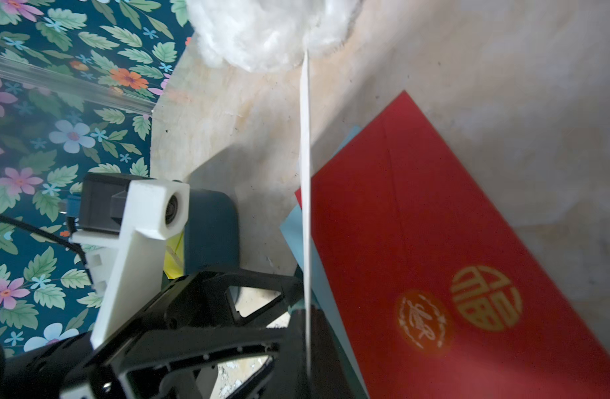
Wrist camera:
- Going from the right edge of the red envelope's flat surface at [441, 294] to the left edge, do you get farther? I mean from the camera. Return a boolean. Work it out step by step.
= Normal (right, down, forward): [-0.70, -0.06, -0.71]
Result: True
